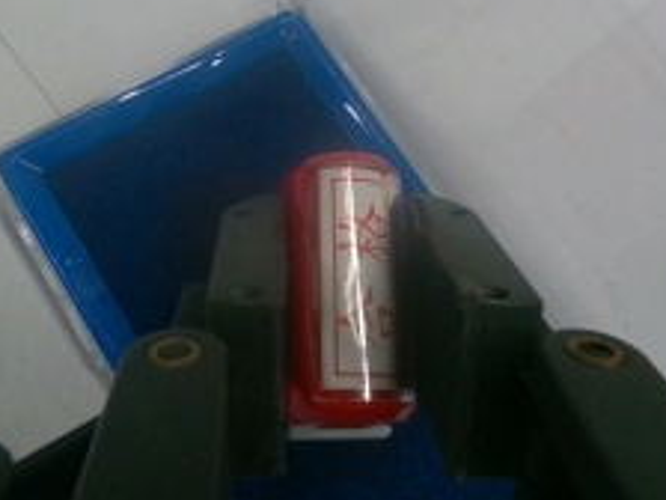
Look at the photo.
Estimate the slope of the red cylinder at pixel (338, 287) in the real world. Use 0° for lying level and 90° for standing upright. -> 1°.
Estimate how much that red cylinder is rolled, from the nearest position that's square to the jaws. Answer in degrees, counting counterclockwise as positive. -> 0
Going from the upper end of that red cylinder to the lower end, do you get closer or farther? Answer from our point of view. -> Closer.
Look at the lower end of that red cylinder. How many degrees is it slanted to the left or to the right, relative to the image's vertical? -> Right by 2°.
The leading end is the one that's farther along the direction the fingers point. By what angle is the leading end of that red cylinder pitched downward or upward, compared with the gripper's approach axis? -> Up by 54°.
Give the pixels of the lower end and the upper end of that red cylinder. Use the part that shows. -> (341, 427) and (334, 154)
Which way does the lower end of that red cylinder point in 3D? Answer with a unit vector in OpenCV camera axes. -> (0.02, 0.96, -0.27)
